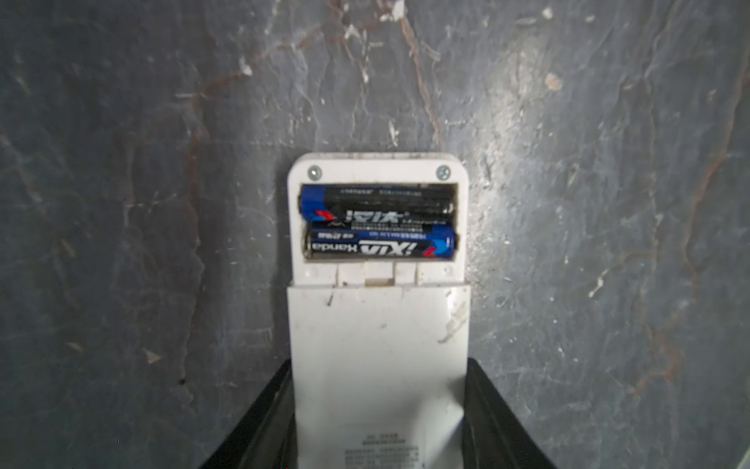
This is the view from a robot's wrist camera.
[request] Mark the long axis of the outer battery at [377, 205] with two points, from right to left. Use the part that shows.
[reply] [454, 205] and [299, 204]
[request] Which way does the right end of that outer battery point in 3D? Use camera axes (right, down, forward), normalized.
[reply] (1.00, 0.00, 0.04)
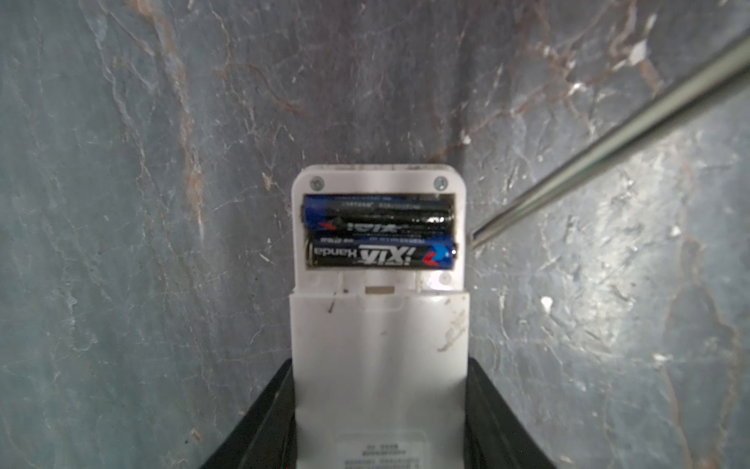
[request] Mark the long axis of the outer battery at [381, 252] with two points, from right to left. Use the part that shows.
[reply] [456, 254] and [306, 251]
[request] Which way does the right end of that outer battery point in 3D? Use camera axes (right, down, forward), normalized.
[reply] (1.00, 0.02, -0.06)
